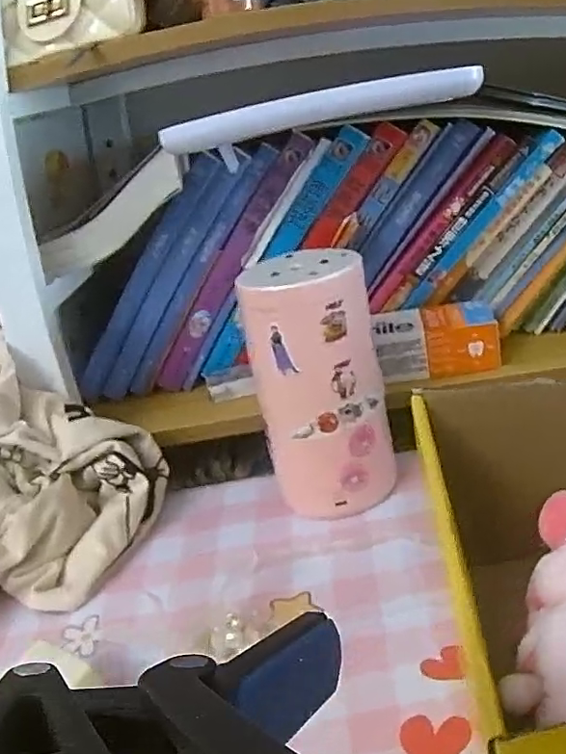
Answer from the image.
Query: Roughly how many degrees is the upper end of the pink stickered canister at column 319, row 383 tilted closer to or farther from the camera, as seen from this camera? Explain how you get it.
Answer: Ends: upper column 295, row 251; lower column 348, row 515
Axis, lower to upper (right, down, forward): [-0.21, -0.91, -0.35]
Result: 22° closer to the camera
